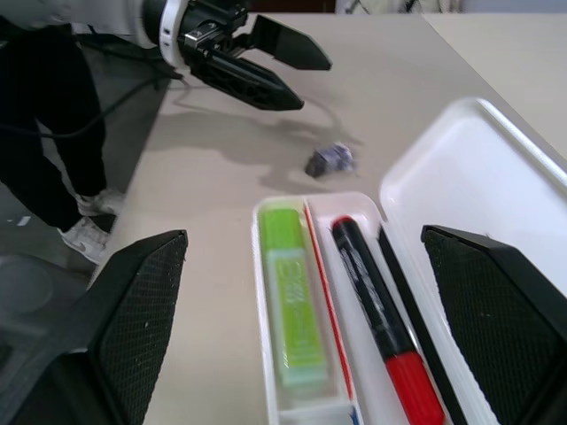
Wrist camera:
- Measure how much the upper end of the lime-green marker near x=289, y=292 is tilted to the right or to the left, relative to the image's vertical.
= 8 degrees to the left
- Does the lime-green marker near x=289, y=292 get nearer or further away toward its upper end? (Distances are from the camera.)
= further away
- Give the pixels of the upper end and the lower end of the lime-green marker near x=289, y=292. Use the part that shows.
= x=277, y=208 and x=301, y=385
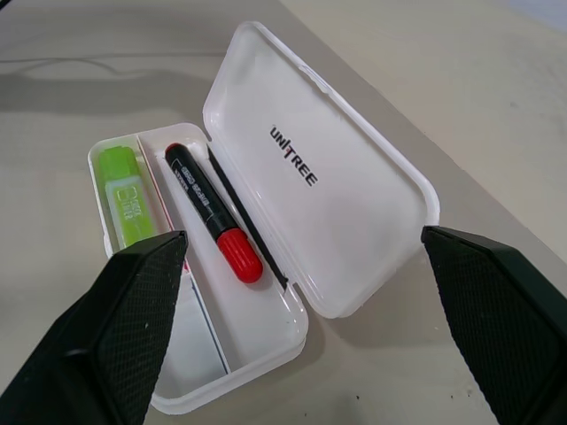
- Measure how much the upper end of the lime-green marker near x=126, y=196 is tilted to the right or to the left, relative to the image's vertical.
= 16 degrees to the left
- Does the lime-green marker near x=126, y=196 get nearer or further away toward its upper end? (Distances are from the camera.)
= further away
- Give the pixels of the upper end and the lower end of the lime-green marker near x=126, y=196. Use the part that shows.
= x=112, y=147 and x=139, y=243
